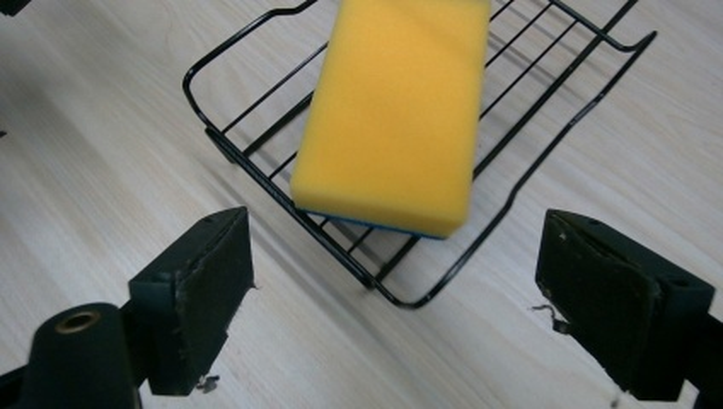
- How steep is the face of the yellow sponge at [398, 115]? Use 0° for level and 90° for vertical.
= 1 degree
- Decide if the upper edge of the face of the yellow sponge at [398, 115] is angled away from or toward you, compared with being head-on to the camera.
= Away
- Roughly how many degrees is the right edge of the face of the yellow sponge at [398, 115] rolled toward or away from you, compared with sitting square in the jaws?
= 1 degree away
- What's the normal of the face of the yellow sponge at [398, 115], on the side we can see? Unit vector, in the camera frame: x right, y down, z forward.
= [0.03, -0.30, -0.95]
